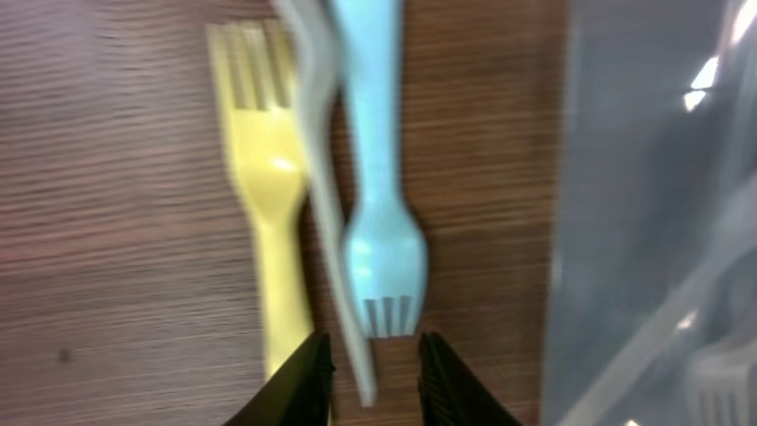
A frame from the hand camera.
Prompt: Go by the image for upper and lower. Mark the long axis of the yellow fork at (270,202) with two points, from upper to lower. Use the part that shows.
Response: (244,21) and (296,372)

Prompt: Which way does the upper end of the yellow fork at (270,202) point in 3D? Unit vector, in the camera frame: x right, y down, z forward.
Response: x=-0.07, y=-0.96, z=-0.26

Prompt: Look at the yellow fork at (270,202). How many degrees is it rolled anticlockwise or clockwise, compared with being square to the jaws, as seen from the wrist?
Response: 5° anticlockwise

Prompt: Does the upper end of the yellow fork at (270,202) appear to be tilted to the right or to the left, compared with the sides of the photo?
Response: left

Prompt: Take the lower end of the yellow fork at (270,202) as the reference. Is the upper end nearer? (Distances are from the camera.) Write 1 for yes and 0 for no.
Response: 1

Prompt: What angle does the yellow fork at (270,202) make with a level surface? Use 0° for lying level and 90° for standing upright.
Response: 3°

